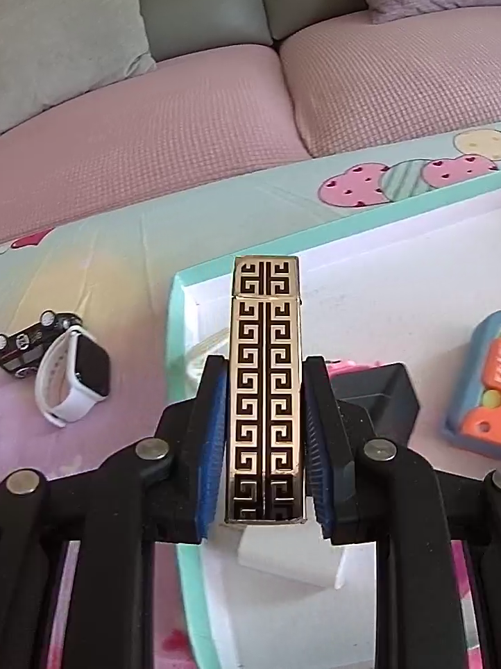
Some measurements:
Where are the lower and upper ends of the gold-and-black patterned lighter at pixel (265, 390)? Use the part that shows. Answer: (268, 525) and (261, 255)
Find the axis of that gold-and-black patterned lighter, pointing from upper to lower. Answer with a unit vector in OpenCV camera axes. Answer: (0.01, 0.89, -0.46)
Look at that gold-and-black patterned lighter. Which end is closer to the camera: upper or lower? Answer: Lower
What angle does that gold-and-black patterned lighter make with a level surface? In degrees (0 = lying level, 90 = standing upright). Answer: 8°
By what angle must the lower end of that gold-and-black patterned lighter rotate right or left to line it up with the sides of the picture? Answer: Turn it left by 2°
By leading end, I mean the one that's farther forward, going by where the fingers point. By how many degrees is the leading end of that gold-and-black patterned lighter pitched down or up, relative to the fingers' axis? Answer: Up by 37°
